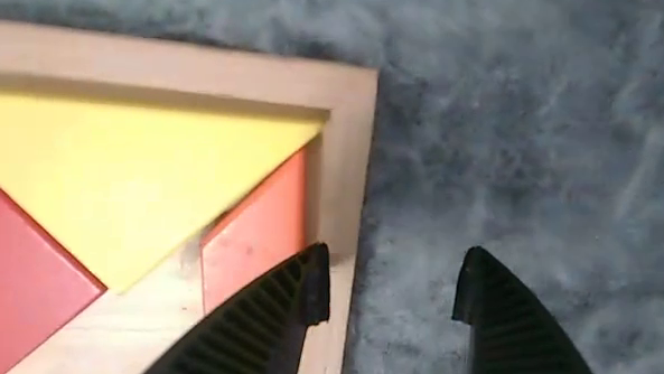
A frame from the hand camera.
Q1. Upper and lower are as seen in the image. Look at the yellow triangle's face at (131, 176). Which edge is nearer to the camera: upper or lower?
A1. the upper edge

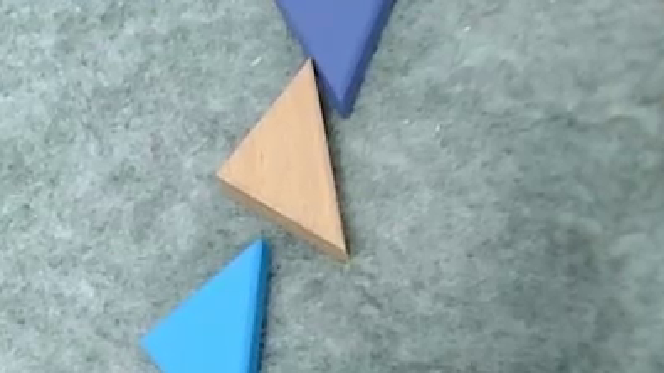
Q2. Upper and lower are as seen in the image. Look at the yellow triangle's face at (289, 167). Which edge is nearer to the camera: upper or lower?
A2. the lower edge

